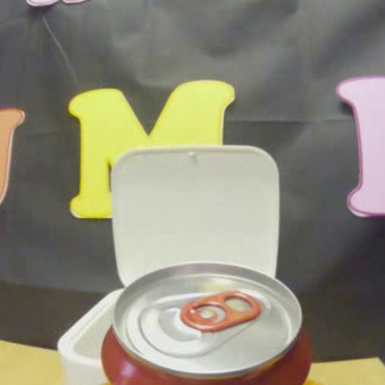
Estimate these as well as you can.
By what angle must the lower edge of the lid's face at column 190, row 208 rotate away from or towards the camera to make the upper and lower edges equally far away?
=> turn it 8 deg towards the camera
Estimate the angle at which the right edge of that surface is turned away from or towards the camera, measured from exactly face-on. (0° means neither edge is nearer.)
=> 8 deg towards the camera
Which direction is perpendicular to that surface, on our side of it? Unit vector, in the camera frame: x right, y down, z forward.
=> (-0.13, 0.08, -0.99)
